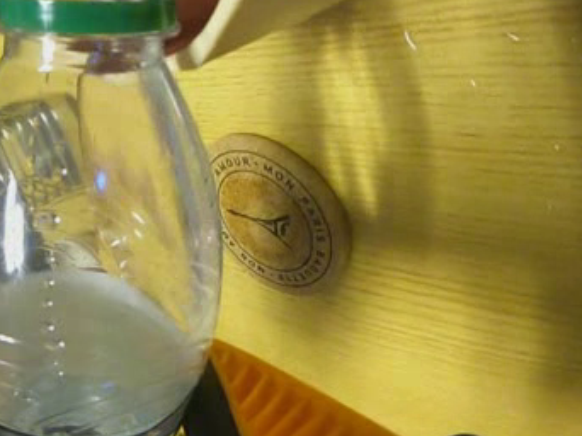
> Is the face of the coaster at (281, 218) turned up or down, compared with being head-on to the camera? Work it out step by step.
Normal (right, down, forward): (-0.62, 0.48, -0.62)
Result: Down
